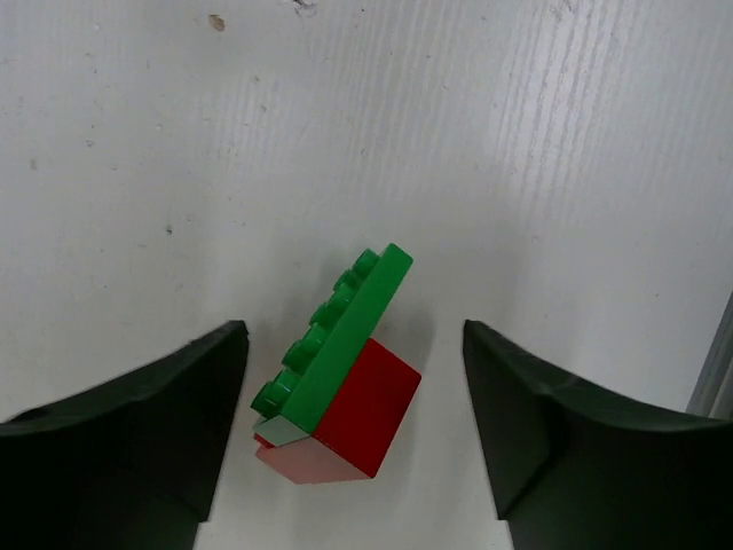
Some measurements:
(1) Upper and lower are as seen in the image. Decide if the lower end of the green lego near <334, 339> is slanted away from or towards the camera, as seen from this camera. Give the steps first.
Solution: Ends: lower <269, 441>; upper <394, 244>
Axis, upper to lower (right, down, forward): (-0.47, 0.73, -0.50)
Result: Towards
